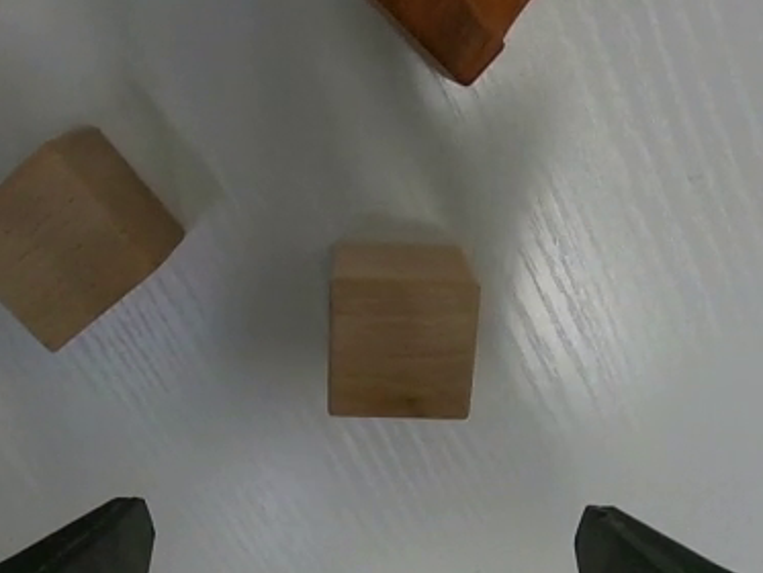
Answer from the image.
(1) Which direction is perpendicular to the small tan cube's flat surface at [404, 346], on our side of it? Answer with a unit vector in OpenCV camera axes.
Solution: [0.05, 0.27, -0.96]
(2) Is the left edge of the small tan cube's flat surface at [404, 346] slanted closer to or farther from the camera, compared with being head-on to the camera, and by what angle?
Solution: 5° closer to the camera
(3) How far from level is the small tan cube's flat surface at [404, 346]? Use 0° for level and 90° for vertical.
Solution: 1°
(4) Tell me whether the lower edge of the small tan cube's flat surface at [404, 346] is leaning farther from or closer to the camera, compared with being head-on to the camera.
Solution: farther from the camera
